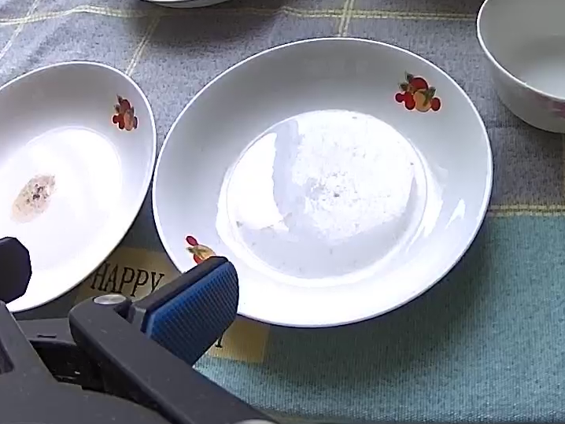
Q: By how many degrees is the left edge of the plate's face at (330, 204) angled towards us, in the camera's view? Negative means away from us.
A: -10
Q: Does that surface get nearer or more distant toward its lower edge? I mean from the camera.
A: nearer
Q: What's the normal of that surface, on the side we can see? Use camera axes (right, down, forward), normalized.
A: [-0.22, -0.50, -0.84]
